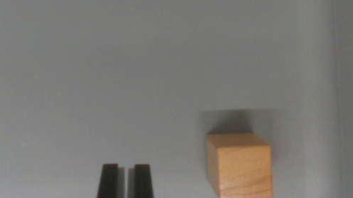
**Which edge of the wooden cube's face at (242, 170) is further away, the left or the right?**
right

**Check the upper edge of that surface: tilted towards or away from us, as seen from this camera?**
towards

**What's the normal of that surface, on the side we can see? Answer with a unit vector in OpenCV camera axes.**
[0.14, 0.18, -0.97]

